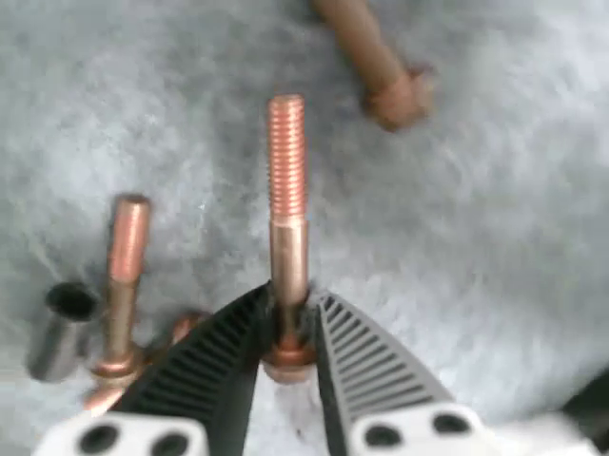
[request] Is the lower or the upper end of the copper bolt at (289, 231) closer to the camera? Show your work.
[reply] Ends: upper (289, 95); lower (289, 368)
Axis, lower to upper (right, down, forward): (0.01, -0.94, -0.35)
Result: Upper
